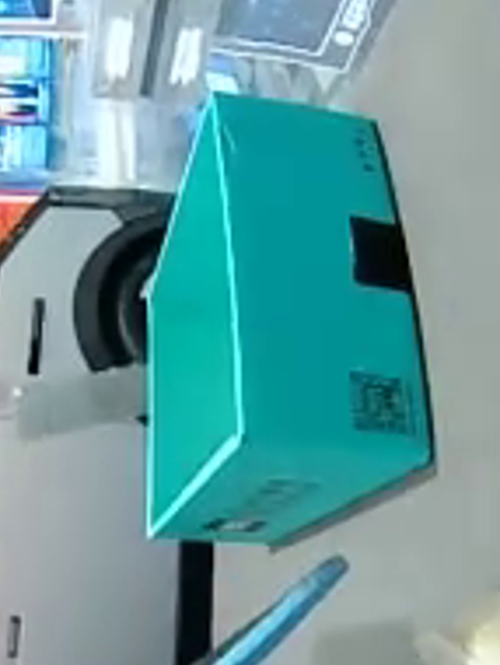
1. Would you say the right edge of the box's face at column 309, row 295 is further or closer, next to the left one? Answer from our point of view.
further
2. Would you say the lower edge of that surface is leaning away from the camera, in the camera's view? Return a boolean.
false
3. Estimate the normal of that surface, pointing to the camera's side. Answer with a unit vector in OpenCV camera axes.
x=0.30, y=-0.43, z=-0.86
